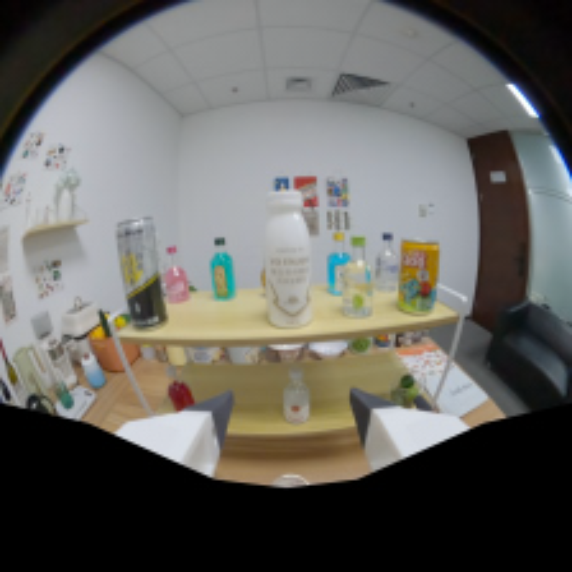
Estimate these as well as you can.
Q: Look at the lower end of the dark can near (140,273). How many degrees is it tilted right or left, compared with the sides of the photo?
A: 9° right.
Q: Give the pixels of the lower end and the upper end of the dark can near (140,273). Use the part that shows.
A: (151,328) and (134,218)
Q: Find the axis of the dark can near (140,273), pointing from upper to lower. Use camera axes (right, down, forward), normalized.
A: [0.04, 0.97, 0.26]
